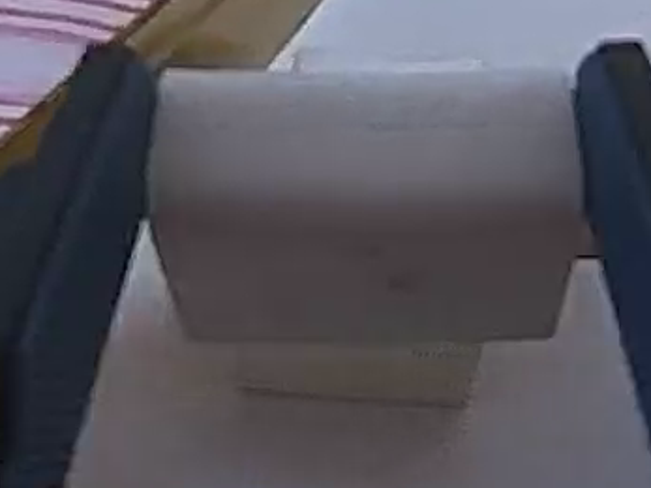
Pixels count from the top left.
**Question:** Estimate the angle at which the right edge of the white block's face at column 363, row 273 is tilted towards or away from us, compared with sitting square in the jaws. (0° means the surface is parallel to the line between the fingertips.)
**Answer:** towards us by 1°

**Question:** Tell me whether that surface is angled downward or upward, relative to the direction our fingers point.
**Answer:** downward

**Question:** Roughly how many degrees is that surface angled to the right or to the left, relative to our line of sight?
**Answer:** to the left by 1°

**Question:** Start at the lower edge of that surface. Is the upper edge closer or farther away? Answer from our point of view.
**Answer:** closer

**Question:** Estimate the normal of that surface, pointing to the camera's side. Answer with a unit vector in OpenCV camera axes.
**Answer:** x=-0.03, y=0.87, z=-0.49

